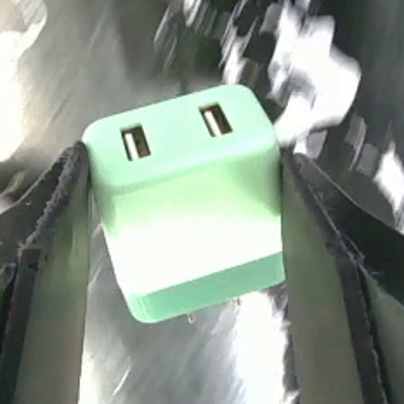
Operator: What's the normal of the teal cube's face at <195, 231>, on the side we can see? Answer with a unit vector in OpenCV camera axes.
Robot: [0.18, 0.65, -0.74]
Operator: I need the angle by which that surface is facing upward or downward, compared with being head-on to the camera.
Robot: down by 44°
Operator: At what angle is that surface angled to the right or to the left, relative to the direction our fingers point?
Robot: right by 10°
